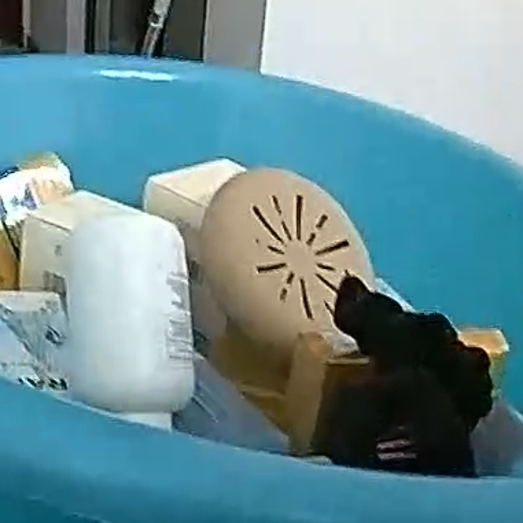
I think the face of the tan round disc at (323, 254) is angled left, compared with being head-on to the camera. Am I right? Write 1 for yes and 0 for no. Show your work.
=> Normal (right, down, forward): x=0.55, y=-0.38, z=-0.74
Result: 0
